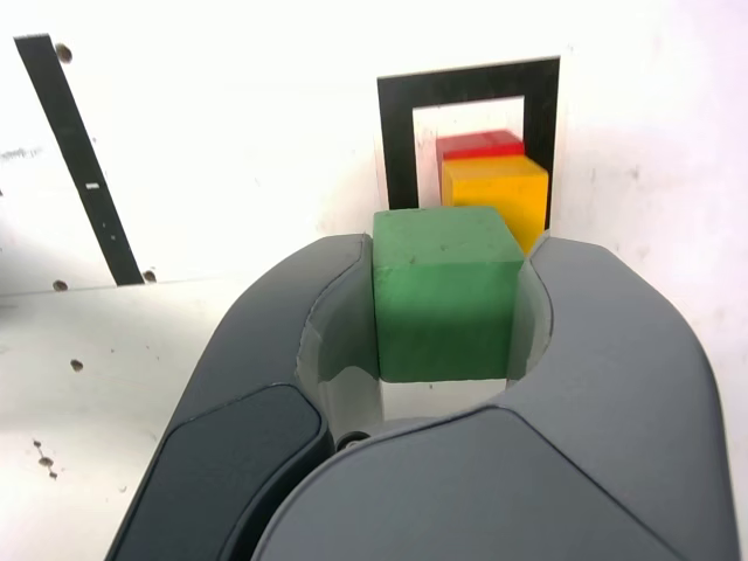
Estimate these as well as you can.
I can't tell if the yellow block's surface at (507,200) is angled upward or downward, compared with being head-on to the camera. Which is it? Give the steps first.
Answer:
Normal (right, down, forward): [-0.05, 0.37, -0.93]
Result: down
